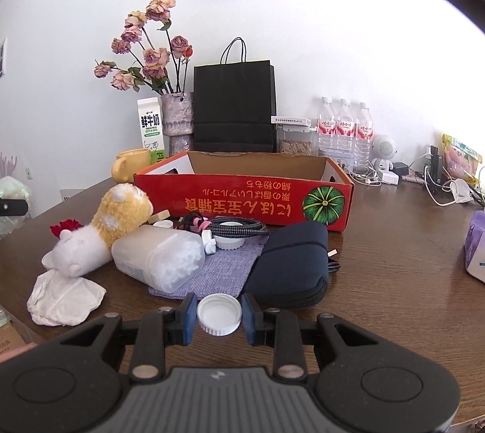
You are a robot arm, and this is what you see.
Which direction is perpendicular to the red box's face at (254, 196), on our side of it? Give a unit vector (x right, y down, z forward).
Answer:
(-0.17, 0.42, -0.89)
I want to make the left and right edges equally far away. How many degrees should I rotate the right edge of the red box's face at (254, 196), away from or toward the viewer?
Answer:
Turn it away from the viewer by 8°
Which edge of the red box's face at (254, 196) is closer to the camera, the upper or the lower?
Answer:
Upper
